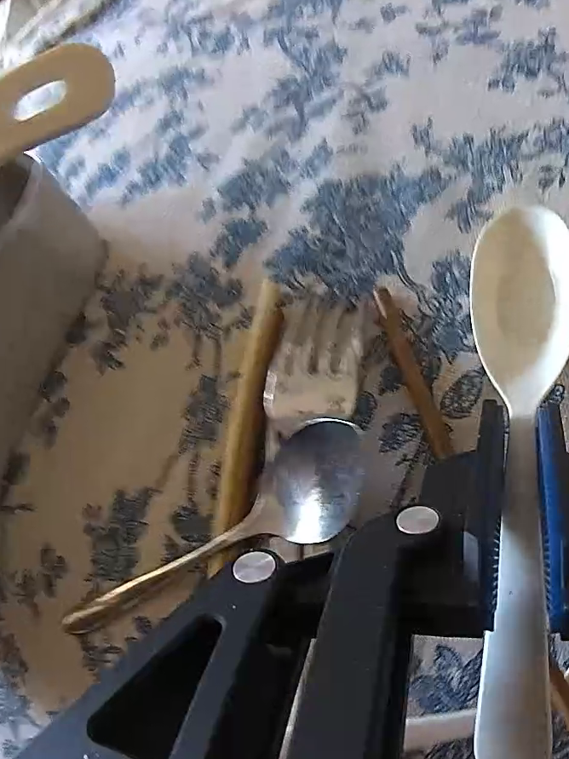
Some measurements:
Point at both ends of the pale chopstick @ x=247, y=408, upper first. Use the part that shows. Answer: x=275, y=281 and x=230, y=536
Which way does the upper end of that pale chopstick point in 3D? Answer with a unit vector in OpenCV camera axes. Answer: [0.19, -0.94, 0.30]
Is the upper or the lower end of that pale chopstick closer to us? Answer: lower
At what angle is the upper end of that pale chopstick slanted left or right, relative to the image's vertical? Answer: 10° right
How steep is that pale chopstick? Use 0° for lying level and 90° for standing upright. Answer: 1°
